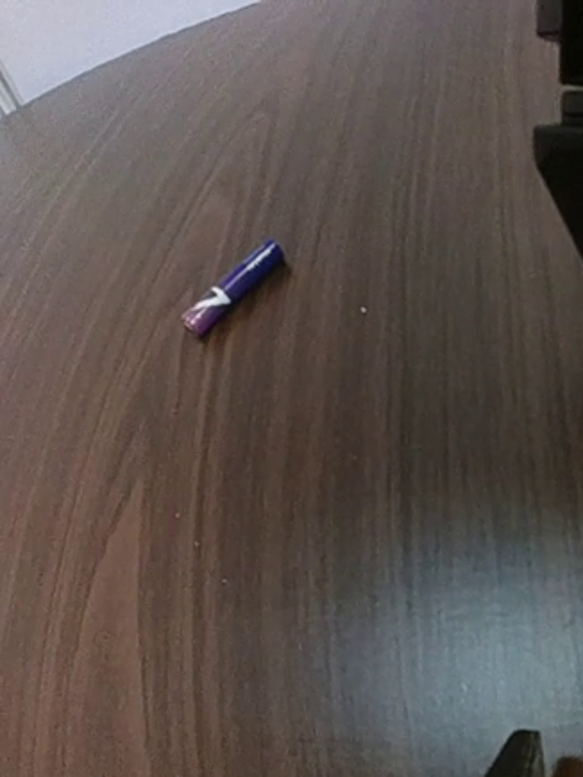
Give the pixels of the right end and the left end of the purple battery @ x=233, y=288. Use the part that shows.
x=278, y=247 and x=189, y=330
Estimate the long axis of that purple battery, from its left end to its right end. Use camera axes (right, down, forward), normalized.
[0.69, -0.71, 0.14]
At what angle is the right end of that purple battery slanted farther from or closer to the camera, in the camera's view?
11 degrees farther.
